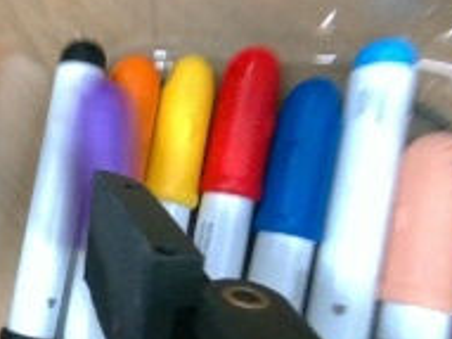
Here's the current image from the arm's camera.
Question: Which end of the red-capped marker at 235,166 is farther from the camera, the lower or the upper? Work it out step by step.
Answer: Ends: lower 212,278; upper 259,48
Axis, upper to lower (right, down, forward): x=-0.17, y=0.96, z=-0.21
Result: Upper

